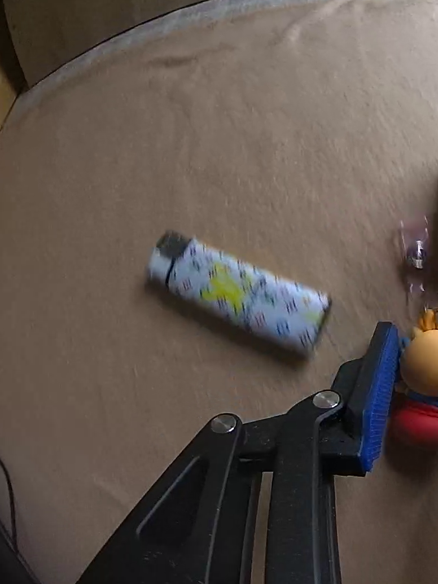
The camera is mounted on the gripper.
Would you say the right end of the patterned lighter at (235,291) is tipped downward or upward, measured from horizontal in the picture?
Downward.

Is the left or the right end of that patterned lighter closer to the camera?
The right end.

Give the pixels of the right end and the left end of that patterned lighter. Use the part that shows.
(321,328) and (153,249)

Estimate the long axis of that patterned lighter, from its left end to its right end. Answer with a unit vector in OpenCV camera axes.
(0.80, 0.35, -0.48)

